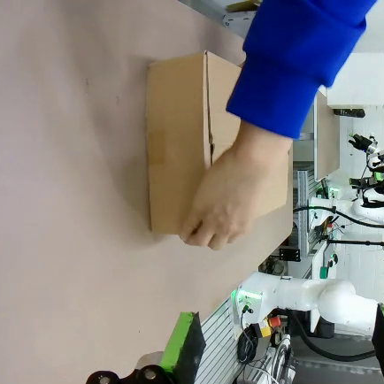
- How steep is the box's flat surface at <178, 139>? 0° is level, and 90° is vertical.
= 89°
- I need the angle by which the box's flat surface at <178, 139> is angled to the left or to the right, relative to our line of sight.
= Left by 35°
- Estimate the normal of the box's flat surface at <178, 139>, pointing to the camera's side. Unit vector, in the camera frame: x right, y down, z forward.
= (-0.53, 0.12, -0.84)
